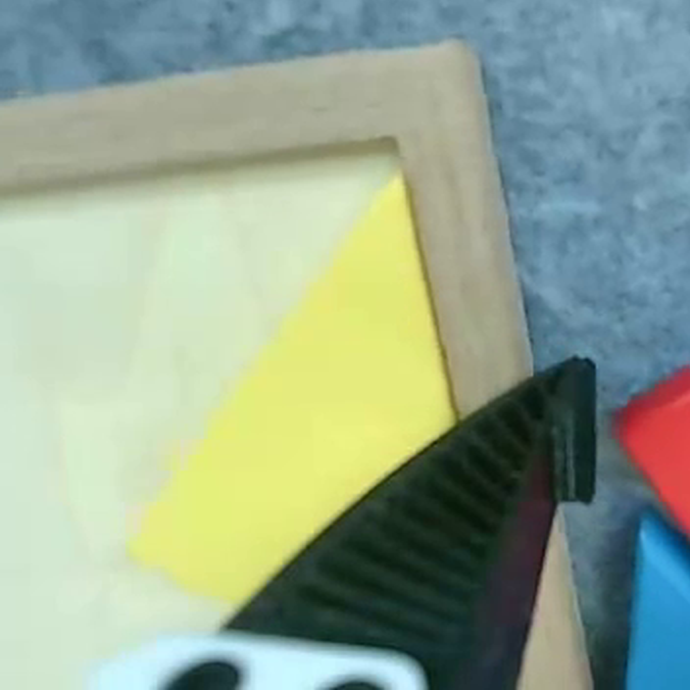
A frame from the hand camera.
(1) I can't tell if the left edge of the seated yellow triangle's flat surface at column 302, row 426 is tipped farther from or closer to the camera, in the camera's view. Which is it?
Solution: farther
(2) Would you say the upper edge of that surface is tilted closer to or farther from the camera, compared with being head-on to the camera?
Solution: closer
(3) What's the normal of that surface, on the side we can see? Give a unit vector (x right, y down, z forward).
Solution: (-0.34, 0.40, -0.85)
